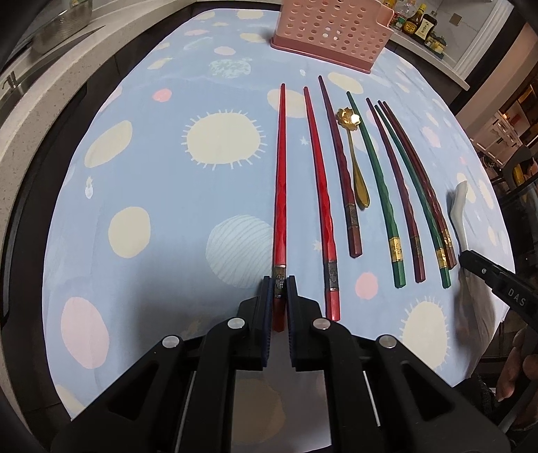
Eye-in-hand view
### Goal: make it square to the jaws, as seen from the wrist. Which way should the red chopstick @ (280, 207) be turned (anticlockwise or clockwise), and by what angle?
Turn it 1° anticlockwise.

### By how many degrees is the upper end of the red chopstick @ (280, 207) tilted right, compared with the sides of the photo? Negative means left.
1

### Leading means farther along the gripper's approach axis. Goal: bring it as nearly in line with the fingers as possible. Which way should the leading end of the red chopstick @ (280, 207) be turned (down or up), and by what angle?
Turn it 52° down.

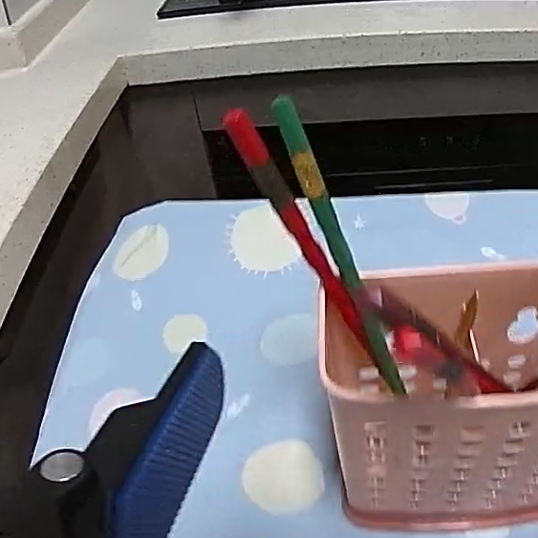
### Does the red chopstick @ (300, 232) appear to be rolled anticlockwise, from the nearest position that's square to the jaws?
Yes.

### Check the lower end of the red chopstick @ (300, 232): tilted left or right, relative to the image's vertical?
Right.

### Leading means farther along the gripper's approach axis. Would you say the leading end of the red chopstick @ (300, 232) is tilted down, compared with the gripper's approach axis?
Yes.

